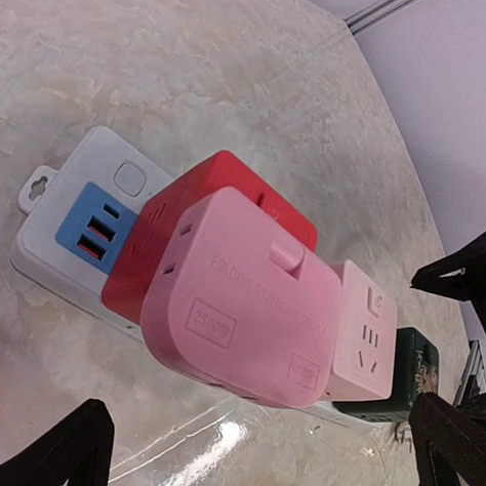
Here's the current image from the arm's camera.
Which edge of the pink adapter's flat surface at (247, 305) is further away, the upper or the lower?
The upper edge.

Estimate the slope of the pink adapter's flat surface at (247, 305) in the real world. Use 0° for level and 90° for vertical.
3°.

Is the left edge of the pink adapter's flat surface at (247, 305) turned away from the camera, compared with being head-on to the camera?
No.

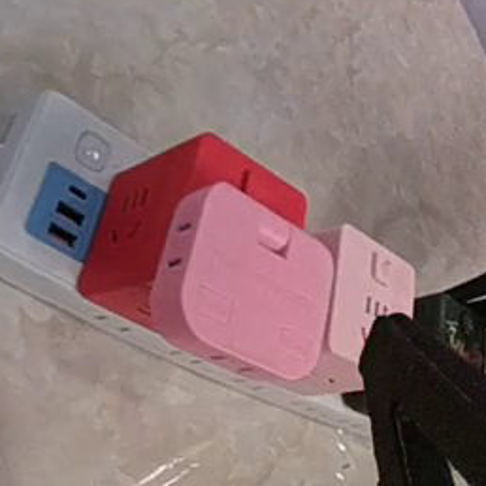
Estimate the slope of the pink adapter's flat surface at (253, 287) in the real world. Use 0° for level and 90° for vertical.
6°.

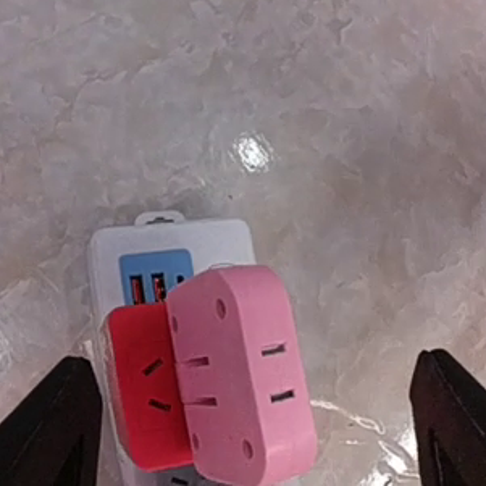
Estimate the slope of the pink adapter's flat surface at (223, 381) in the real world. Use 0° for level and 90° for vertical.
75°.

